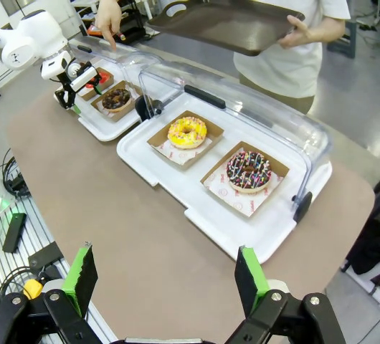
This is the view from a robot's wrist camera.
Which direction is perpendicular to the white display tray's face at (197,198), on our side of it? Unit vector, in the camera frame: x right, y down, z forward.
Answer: [-0.15, -0.58, -0.80]
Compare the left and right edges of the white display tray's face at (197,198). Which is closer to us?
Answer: right
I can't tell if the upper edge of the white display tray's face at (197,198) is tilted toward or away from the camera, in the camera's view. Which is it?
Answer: away
